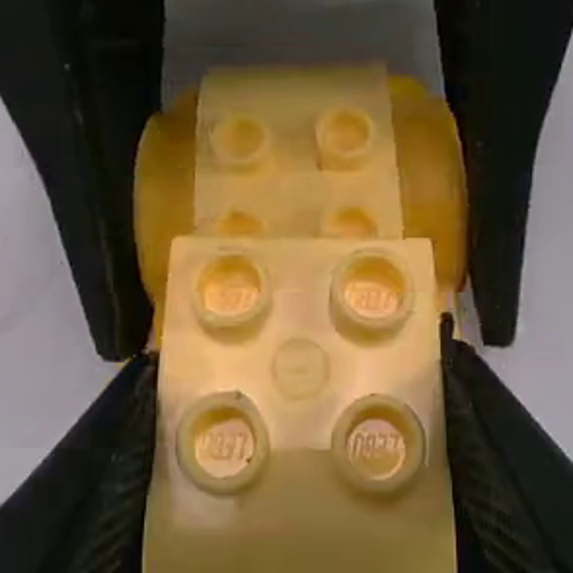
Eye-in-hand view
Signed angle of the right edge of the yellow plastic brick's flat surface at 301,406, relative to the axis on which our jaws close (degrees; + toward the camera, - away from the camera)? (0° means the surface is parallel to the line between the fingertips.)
1
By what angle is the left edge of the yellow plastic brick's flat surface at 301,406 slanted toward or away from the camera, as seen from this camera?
1° away
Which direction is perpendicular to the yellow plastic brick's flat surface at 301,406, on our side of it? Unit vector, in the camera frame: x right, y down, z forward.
x=-0.04, y=-0.28, z=-0.96
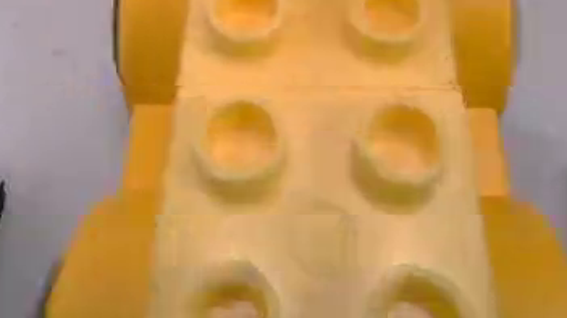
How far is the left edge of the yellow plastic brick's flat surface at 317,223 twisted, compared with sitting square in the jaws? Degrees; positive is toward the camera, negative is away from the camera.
2
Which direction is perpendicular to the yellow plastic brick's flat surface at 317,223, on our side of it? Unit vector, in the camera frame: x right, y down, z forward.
x=0.00, y=-0.36, z=-0.93
